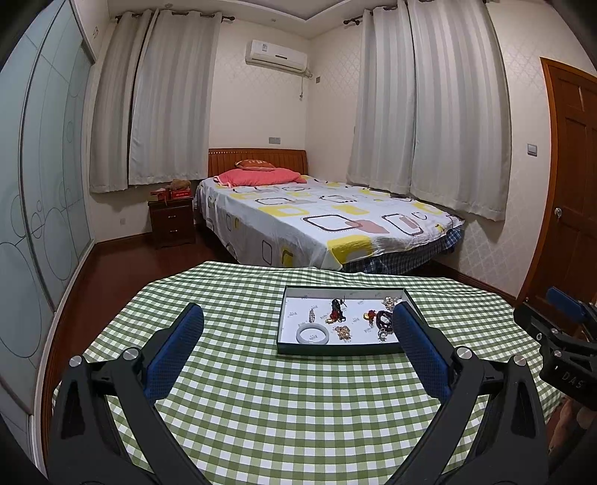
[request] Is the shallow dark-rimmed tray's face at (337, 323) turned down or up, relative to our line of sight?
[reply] Up
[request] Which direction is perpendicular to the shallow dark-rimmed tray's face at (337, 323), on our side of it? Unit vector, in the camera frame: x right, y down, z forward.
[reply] x=0.04, y=-0.93, z=-0.37
